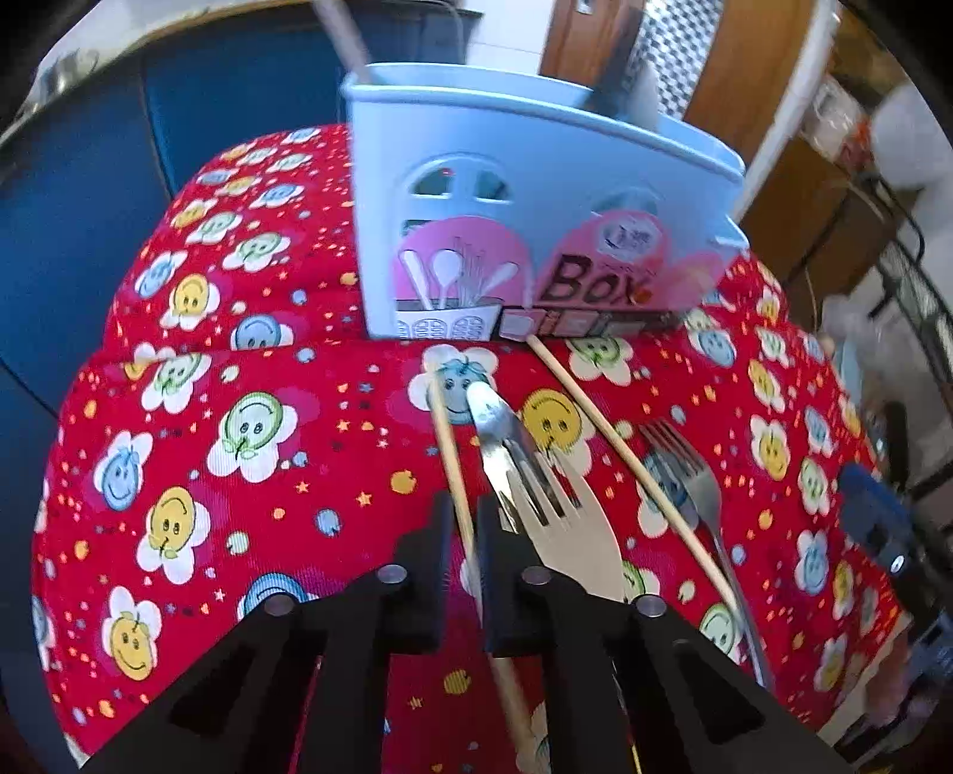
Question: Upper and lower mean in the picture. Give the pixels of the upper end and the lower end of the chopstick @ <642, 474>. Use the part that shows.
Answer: <528, 337> and <741, 619>

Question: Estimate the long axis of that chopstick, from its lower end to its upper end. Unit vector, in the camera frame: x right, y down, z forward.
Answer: [-0.57, -0.73, 0.37]

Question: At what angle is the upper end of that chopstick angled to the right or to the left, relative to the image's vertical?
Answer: left by 37°

